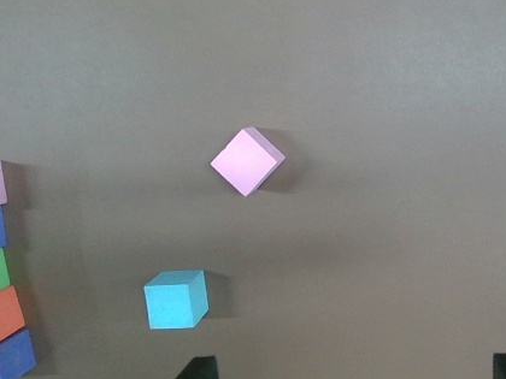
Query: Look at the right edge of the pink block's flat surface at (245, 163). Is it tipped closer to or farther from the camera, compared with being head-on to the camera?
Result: Closer to the camera
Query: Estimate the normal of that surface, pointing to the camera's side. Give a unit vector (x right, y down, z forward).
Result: (-0.28, 0.17, -0.94)
